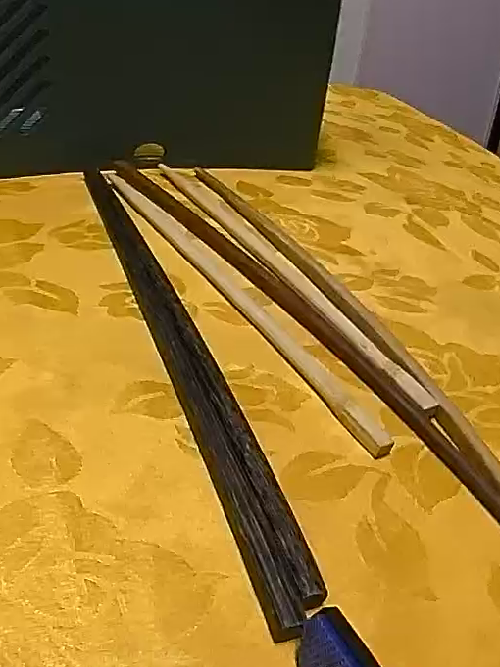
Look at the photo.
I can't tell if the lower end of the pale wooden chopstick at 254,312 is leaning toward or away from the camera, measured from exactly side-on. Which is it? toward the camera
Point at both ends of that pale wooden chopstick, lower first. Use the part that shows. 385,455 and 112,180
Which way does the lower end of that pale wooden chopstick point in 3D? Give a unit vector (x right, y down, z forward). [0.52, 0.56, -0.64]
